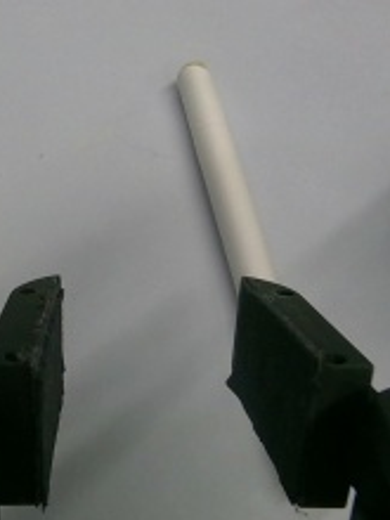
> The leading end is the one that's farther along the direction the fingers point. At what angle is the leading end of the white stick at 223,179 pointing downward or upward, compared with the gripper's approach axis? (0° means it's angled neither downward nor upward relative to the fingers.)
52° up
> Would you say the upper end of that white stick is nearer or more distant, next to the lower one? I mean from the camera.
more distant
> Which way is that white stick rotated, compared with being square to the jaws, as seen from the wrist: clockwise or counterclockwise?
CCW
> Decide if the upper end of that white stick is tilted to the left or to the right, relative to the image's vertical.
left
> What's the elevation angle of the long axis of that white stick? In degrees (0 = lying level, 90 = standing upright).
1°
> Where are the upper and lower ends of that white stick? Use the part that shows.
188,65 and 256,289
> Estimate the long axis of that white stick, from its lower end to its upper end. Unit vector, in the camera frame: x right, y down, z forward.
(-0.24, -0.91, 0.35)
